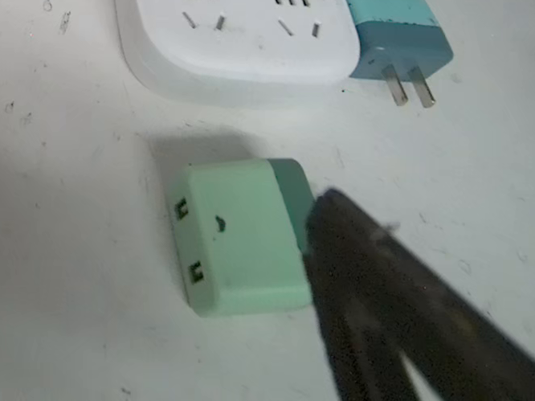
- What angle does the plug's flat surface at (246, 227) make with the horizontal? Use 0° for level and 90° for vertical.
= 4°
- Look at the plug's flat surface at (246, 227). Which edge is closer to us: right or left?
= The left edge
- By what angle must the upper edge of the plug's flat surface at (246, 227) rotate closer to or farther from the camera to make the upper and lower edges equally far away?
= Turn it closer to the camera by 15°
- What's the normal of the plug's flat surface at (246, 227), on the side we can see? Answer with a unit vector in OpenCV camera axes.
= (0.40, -0.27, -0.88)
